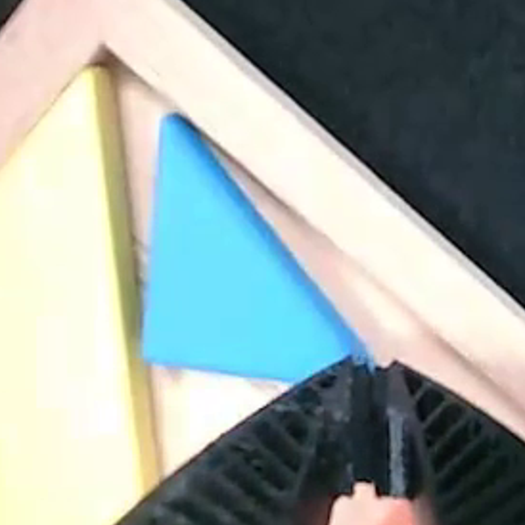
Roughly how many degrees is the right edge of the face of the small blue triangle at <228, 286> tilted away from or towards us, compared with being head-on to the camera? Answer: 13 deg towards
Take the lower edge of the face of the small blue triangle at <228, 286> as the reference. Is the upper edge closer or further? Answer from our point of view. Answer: Closer
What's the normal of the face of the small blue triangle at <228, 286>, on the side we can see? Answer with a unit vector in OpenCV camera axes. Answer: [-0.18, 0.24, -0.95]
